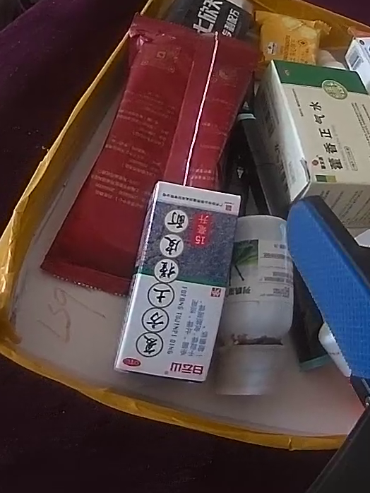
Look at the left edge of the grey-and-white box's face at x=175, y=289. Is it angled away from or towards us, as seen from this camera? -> towards
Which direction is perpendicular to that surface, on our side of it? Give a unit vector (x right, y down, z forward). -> [0.17, -0.10, -0.98]
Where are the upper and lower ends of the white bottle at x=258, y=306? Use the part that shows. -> x=267, y=215 and x=243, y=396
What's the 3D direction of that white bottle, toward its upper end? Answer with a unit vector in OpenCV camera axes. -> [0.13, -0.97, 0.19]
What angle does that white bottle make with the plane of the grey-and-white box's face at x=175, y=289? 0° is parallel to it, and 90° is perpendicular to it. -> 4°
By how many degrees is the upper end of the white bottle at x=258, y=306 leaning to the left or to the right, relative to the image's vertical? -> 8° right
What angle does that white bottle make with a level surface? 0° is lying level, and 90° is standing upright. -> 18°
